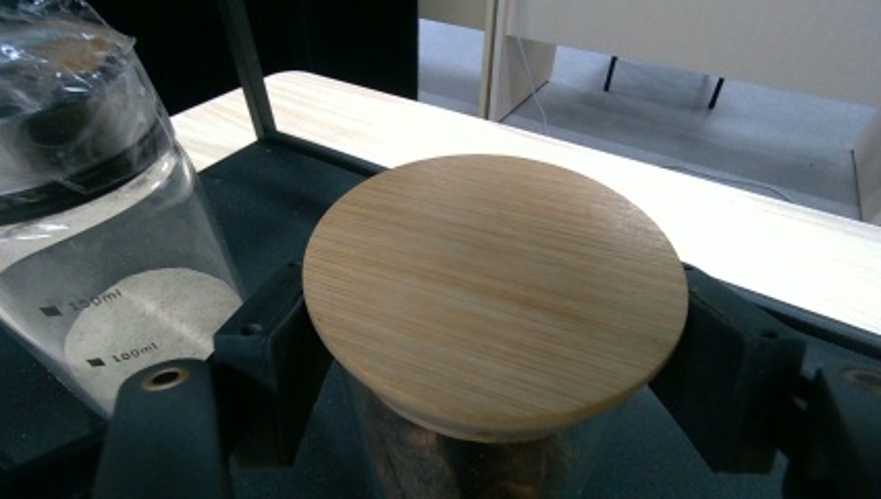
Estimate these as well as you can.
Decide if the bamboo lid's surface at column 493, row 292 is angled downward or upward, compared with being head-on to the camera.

Up.

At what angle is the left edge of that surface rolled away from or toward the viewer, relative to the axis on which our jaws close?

0°.

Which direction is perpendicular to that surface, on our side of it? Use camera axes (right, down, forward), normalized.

x=0.00, y=-0.71, z=-0.70

